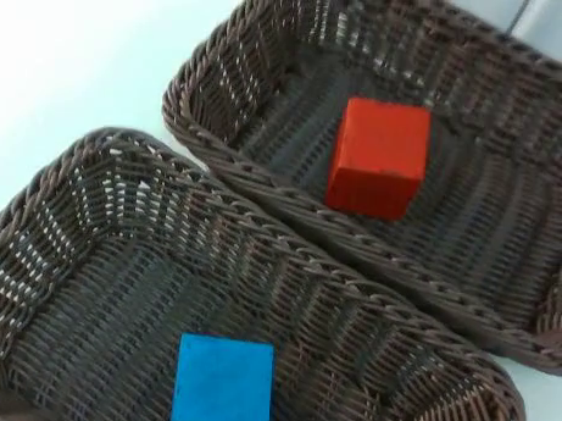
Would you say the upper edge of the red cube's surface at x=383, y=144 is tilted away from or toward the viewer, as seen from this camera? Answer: Away.
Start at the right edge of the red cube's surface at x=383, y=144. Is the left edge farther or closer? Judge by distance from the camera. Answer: Closer.
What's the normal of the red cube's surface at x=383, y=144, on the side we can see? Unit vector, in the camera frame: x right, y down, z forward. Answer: x=0.13, y=-0.48, z=-0.86
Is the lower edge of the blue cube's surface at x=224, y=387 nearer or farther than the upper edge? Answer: Nearer.
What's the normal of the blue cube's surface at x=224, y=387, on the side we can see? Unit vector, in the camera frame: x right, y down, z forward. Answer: x=0.17, y=-0.51, z=-0.84
